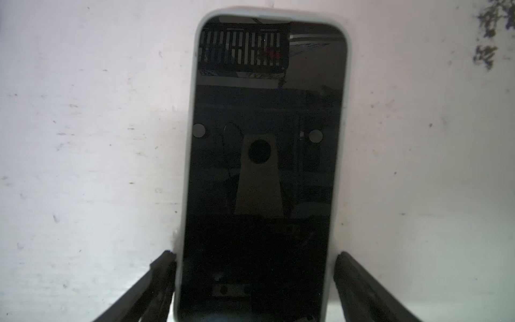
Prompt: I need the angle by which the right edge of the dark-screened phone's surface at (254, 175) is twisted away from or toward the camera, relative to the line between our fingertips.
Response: 0 degrees

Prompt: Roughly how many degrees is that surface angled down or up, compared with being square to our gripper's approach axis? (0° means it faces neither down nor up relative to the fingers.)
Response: 26 degrees up

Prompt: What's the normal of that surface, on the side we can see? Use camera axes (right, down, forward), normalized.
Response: x=0.01, y=0.03, z=-1.00

